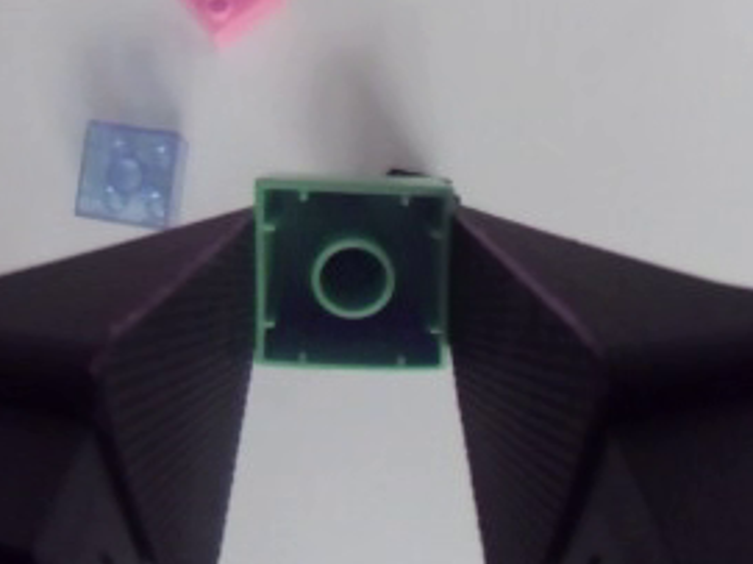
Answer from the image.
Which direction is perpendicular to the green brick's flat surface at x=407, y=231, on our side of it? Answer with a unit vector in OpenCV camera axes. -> x=-0.02, y=0.28, z=-0.96
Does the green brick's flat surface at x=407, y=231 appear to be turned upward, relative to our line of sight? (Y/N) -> N
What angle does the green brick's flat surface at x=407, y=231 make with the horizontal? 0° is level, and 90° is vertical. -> 15°
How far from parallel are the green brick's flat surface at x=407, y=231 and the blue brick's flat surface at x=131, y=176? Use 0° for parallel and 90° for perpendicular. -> 17°
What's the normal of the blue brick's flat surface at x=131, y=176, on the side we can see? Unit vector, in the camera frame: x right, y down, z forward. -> x=0.14, y=0.03, z=-0.99
